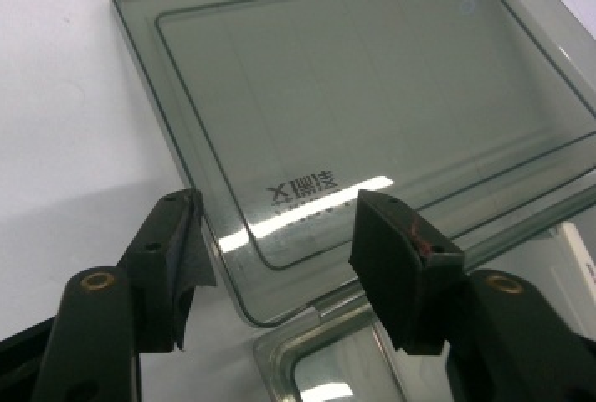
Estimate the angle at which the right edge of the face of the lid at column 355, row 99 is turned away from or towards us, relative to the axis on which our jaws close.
14° away
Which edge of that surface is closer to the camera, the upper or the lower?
lower
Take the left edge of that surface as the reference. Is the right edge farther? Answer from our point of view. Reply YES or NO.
YES
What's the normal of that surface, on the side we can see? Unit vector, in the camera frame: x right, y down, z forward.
x=0.38, y=-0.25, z=-0.89
